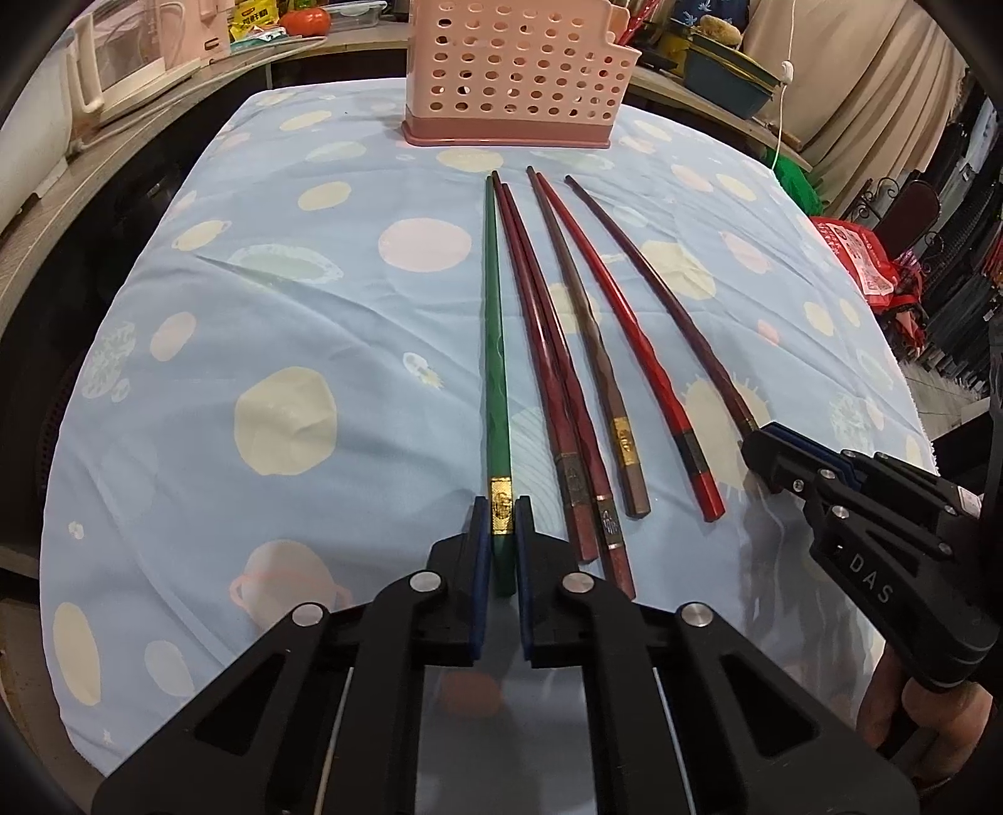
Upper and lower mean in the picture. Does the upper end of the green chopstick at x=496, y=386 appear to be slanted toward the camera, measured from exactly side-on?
Nope
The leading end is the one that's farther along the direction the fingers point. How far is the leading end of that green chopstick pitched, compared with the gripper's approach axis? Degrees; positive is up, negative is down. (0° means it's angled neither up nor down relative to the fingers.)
47
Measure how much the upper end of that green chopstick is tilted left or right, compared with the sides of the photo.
2 degrees left
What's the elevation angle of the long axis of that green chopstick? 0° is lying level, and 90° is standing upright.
1 degree
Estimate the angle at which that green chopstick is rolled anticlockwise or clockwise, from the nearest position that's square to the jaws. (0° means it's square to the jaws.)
3 degrees anticlockwise
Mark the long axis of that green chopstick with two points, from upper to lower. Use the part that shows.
x=487, y=175 and x=505, y=596
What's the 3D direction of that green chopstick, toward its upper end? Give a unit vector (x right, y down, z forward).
[-0.04, -0.88, 0.47]
